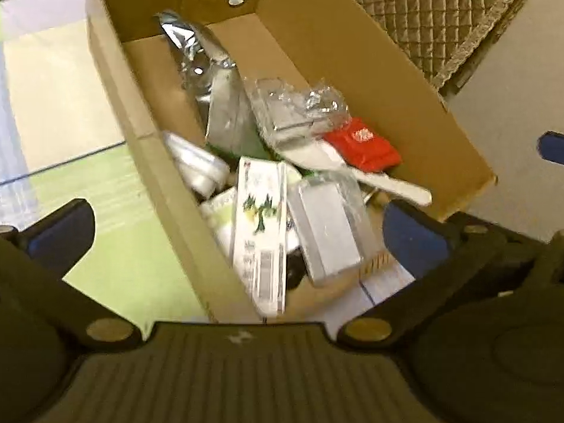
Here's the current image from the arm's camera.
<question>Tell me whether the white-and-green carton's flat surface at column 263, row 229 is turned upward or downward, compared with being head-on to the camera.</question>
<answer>upward</answer>
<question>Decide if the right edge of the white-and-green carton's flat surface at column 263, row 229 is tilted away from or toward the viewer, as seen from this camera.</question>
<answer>away from the viewer</answer>
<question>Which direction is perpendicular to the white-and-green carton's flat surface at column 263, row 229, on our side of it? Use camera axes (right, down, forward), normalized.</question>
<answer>x=0.26, y=-0.36, z=-0.89</answer>
